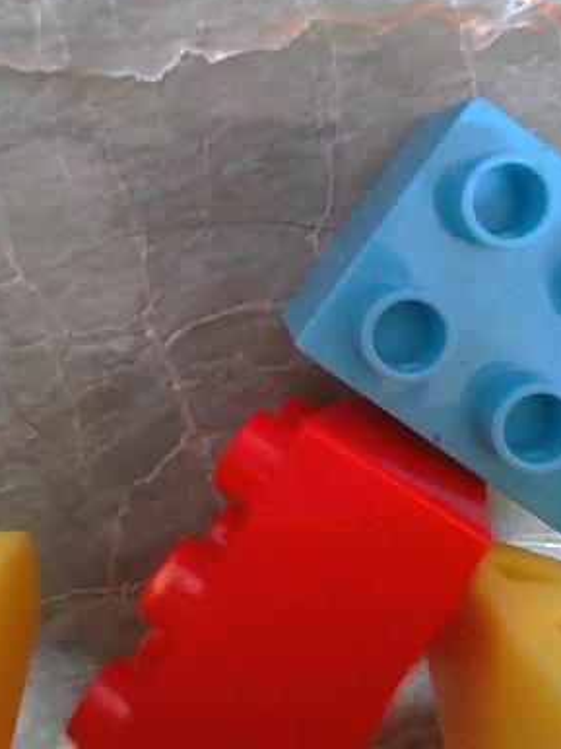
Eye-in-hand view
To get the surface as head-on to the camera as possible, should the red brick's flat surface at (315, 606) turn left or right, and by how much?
turn it left by 2°
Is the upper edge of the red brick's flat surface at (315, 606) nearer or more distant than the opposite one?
nearer
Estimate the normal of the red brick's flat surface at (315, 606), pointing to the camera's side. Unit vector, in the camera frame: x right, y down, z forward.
[0.00, 0.23, -0.97]
